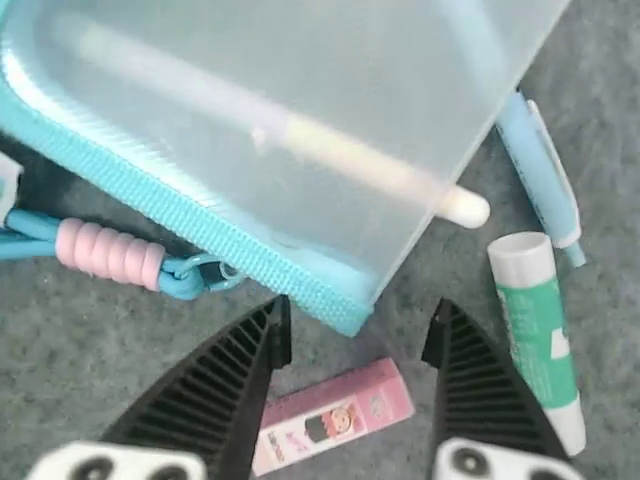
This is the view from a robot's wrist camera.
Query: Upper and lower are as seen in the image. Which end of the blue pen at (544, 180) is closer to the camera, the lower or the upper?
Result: Upper
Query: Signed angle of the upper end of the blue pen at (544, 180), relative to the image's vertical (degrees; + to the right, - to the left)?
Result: -22
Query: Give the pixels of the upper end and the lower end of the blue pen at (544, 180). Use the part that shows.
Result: (510, 95) and (579, 266)
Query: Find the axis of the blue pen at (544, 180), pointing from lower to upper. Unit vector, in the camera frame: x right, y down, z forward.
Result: (-0.47, -0.85, -0.23)
